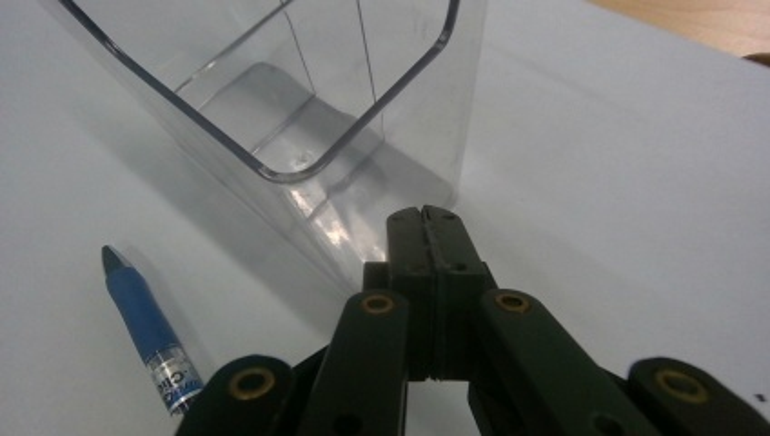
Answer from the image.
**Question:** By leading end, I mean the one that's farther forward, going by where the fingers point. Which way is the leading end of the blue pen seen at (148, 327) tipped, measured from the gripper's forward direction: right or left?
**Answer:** Left

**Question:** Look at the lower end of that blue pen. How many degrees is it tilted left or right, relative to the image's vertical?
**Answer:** 29 degrees right

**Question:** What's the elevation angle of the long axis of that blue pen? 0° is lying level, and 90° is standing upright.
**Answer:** 1 degree

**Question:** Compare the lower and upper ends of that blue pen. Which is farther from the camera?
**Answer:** The upper end

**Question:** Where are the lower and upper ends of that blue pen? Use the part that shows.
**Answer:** (192, 406) and (104, 246)

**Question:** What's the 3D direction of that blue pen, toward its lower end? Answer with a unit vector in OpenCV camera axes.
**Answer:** [0.65, 0.67, -0.37]

